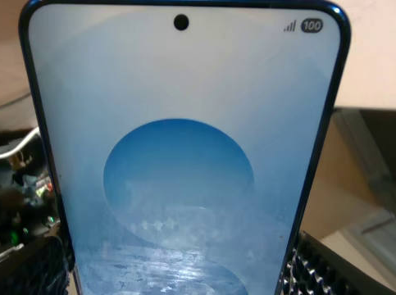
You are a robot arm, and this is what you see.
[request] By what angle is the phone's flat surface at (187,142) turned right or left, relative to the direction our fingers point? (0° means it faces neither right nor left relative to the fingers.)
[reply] left by 2 degrees
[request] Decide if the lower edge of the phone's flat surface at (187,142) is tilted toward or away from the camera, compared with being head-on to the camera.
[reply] away
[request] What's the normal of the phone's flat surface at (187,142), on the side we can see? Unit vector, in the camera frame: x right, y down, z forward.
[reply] x=0.02, y=0.42, z=-0.91
